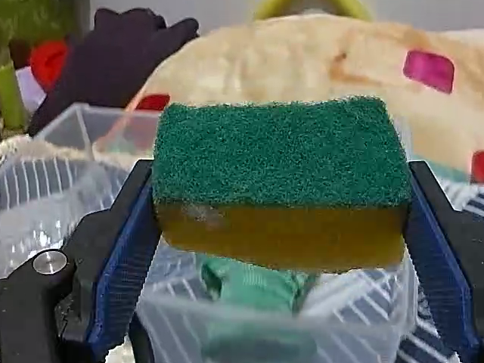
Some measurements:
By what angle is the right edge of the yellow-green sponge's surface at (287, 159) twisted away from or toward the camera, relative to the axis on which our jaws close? Away by 1°.
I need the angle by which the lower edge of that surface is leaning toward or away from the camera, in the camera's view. Toward by 36°.
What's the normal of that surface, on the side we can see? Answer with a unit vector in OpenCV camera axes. x=-0.03, y=-0.55, z=-0.84
